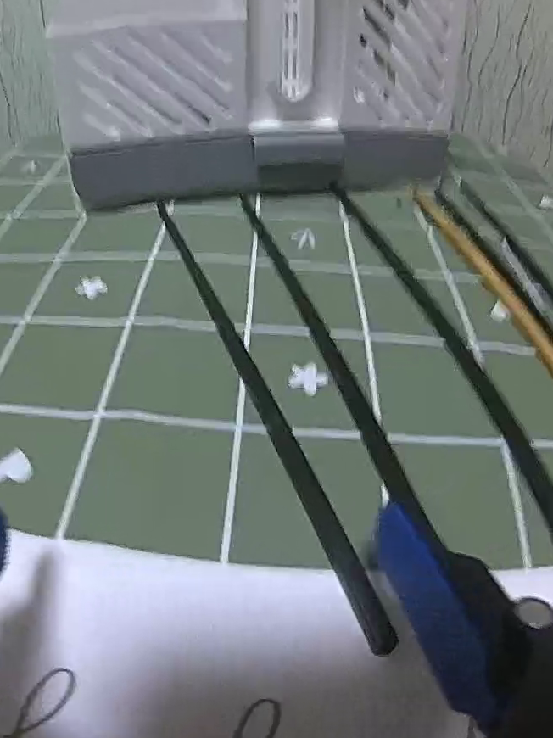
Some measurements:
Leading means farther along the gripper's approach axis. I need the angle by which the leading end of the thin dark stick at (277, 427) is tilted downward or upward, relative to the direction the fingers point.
Up by 29°.
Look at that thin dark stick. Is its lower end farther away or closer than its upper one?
Closer.
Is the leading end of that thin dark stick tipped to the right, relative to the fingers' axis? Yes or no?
No.
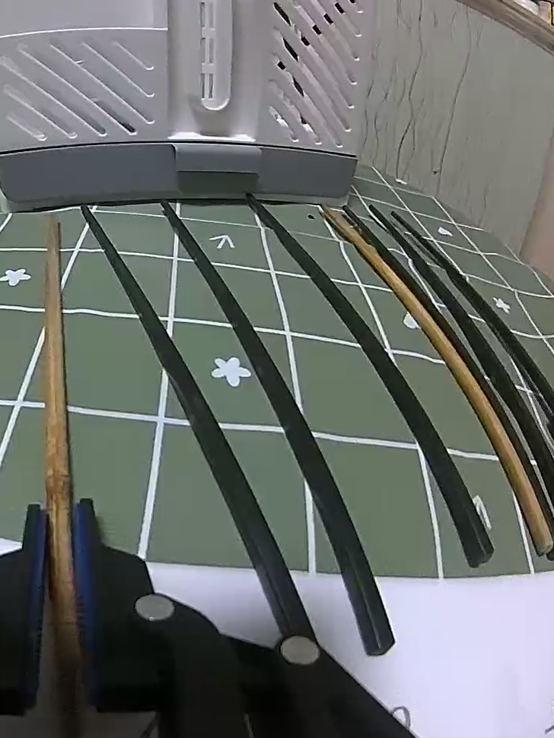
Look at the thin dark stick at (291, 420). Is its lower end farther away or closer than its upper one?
Closer.
